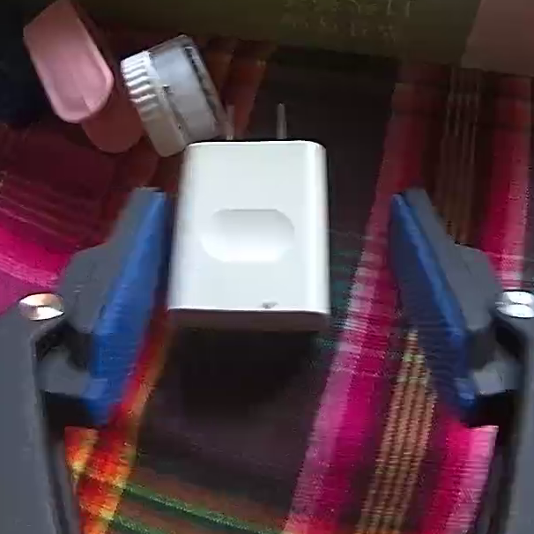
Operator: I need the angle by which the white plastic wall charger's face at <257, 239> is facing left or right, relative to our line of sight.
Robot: Left by 7°
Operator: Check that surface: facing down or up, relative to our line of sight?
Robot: Up
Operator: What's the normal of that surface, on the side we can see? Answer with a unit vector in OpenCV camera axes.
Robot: (-0.10, -0.28, -0.95)
